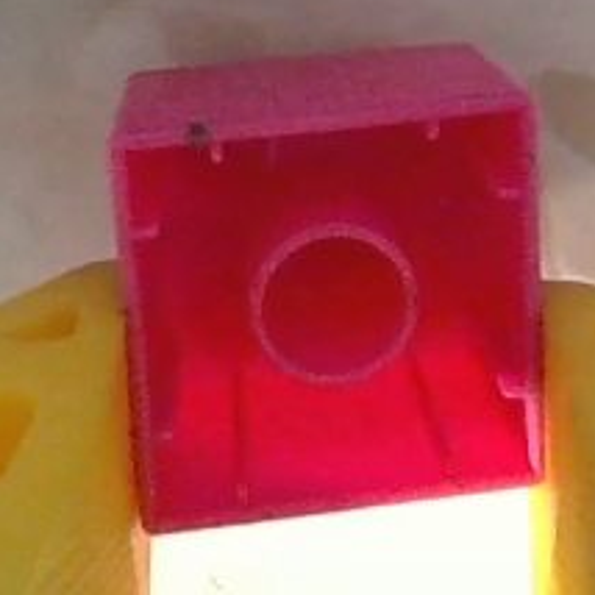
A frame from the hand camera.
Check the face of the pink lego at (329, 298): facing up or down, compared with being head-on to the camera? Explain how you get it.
Normal (right, down, forward): (0.07, 0.27, -0.96)
Result: Down
